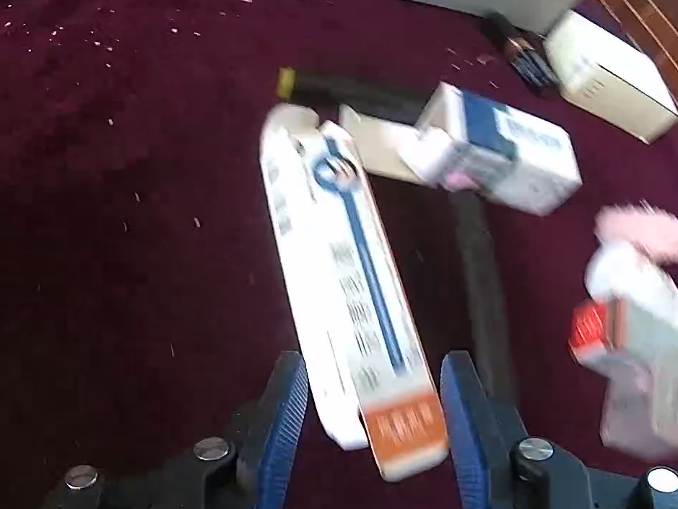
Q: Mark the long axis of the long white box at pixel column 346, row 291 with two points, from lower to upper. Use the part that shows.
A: column 404, row 479 and column 293, row 100
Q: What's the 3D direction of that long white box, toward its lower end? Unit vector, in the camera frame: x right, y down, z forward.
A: (0.27, 0.92, -0.29)
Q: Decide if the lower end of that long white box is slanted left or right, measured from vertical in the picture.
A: right
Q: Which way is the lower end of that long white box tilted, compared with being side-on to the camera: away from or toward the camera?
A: toward
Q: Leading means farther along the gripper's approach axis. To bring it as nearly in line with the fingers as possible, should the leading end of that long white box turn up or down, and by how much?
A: turn it down by 58 degrees
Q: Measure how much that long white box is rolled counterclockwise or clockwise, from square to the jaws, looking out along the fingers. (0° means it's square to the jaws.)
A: counterclockwise by 20 degrees
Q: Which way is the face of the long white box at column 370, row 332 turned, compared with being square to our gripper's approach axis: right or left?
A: right
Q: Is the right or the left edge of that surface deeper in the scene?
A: right
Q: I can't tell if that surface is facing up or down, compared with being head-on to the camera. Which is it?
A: up
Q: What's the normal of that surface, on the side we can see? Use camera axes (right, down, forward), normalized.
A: (0.27, -0.35, -0.90)
